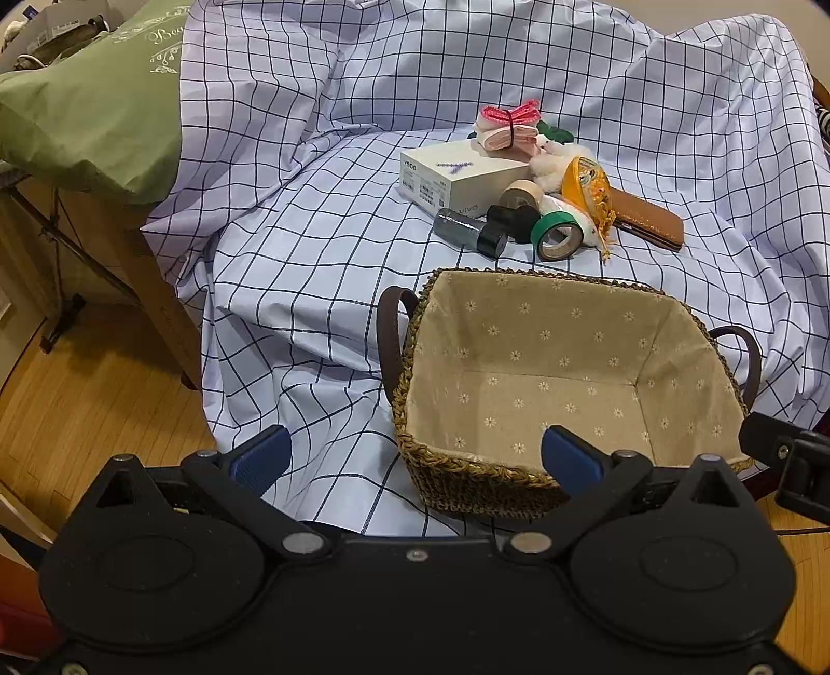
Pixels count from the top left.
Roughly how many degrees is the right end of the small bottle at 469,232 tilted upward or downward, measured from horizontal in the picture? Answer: 22 deg downward.
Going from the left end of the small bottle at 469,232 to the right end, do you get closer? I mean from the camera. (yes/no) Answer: Yes.
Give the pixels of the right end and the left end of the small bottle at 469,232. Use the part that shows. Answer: 504,247 and 434,219
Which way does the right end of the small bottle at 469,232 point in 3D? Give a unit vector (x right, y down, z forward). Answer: x=0.75, y=0.46, z=-0.48
